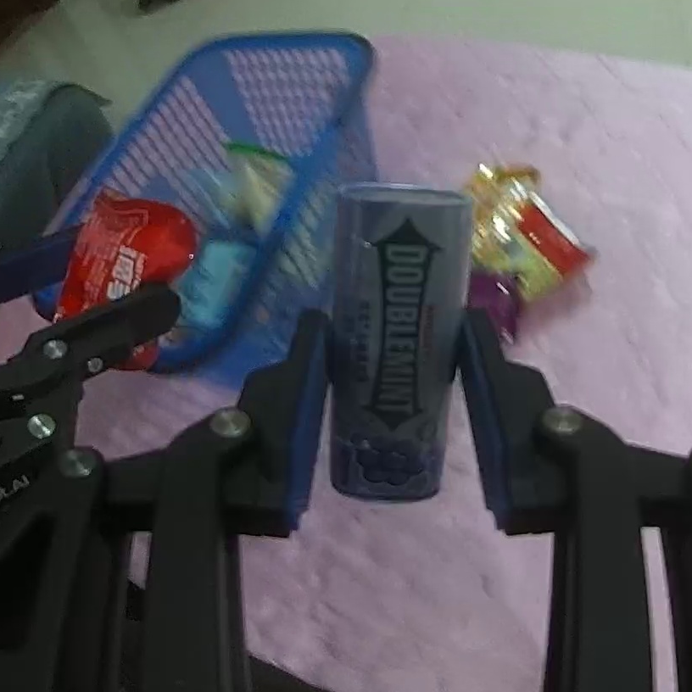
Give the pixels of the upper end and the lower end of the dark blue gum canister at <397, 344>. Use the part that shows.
<409, 185> and <385, 502>
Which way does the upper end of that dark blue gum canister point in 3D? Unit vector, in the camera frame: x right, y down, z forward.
(0.05, -0.93, -0.35)
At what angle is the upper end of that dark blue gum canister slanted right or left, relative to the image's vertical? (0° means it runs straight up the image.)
right by 4°
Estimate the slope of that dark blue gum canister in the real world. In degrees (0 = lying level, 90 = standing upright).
42°
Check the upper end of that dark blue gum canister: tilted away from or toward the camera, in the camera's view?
toward
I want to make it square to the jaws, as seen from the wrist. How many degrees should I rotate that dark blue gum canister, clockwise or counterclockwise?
turn it counterclockwise by 4°
